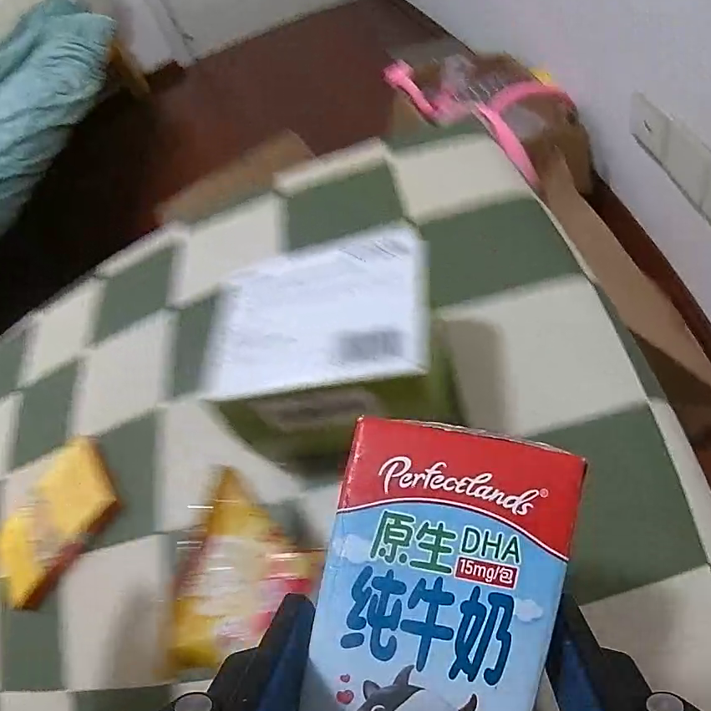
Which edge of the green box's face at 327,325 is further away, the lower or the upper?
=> Upper.
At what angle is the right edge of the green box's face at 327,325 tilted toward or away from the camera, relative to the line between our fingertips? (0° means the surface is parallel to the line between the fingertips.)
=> 10° toward.
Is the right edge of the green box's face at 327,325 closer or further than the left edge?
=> Closer.
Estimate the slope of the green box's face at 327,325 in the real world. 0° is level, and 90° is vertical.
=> 1°.
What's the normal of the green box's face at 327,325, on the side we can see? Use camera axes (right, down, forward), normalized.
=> [-0.29, -0.53, -0.80]
